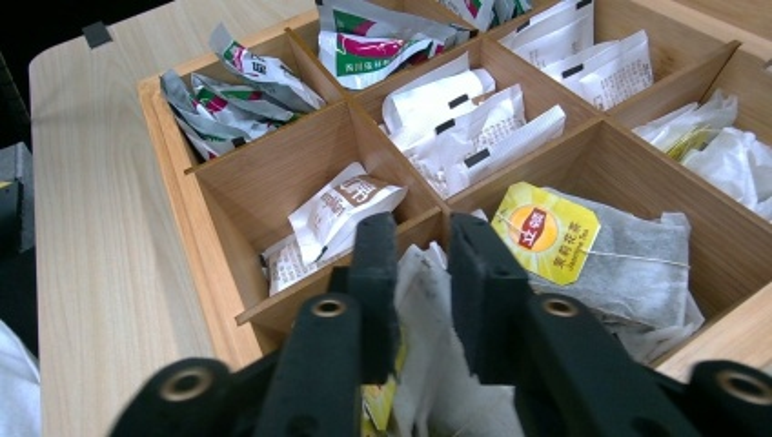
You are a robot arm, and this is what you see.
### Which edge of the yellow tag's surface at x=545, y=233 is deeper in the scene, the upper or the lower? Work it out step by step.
Normal (right, down, forward): (-0.12, -0.30, -0.95)
Result: upper

